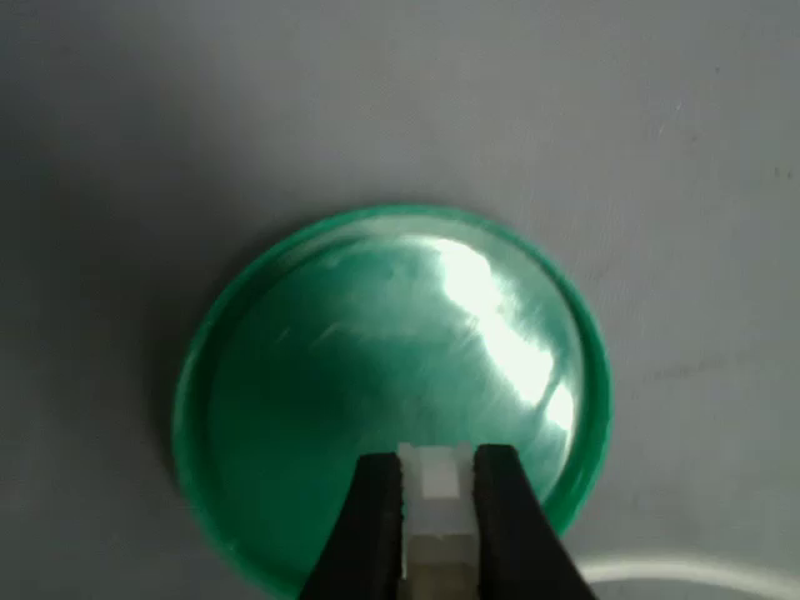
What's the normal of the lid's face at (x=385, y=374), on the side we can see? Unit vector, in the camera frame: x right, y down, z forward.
x=0.10, y=0.26, z=-0.96
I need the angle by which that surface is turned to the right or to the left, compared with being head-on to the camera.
5° right
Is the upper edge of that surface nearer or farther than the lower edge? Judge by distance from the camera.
Nearer
